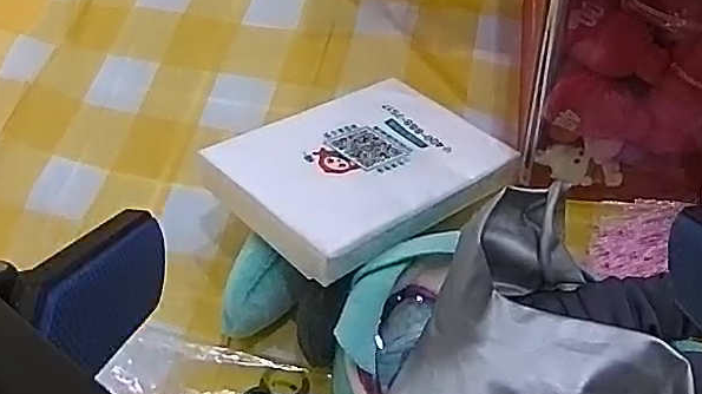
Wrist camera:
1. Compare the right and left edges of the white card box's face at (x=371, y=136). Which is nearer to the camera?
The left edge
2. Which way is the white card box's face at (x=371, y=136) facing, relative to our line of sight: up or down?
Up
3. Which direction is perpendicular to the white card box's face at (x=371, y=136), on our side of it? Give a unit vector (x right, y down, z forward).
[0.14, -0.78, -0.61]
